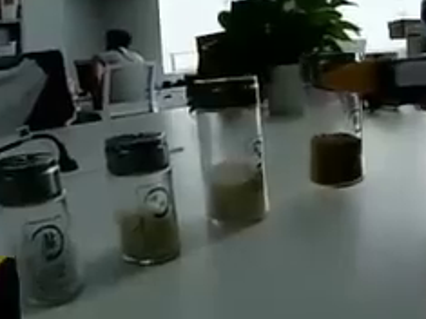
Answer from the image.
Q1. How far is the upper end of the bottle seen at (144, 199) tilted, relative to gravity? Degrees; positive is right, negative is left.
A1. -1

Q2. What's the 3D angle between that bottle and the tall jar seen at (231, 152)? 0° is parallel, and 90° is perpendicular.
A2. 3 degrees

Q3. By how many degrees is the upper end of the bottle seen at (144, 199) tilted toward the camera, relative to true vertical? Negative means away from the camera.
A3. -3

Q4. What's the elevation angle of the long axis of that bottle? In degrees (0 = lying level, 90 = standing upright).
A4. 87 degrees

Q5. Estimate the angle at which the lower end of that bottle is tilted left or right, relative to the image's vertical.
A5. 9 degrees right

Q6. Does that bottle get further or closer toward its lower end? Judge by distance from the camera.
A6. further

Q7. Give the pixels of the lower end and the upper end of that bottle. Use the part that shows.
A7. (156, 263) and (135, 133)

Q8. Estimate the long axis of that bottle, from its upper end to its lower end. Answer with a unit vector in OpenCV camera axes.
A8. x=0.12, y=0.98, z=0.18

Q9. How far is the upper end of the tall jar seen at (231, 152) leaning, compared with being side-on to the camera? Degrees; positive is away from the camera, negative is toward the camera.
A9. -14

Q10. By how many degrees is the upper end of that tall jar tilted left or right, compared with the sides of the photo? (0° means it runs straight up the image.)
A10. 7 degrees left

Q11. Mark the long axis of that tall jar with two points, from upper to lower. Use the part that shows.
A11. (223, 77) and (240, 226)

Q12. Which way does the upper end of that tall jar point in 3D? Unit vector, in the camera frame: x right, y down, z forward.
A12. x=-0.12, y=-0.96, z=-0.24

